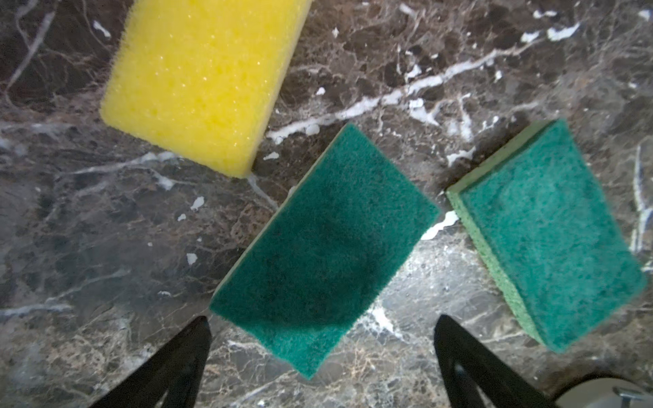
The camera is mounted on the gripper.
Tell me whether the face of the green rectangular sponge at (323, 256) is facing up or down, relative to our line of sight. Down.
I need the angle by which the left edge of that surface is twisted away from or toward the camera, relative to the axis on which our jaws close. 6 degrees toward.
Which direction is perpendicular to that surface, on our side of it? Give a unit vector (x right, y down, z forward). (0.14, 0.12, -0.98)
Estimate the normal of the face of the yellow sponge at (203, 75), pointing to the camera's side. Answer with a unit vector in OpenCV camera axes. (0.15, 0.14, -0.98)
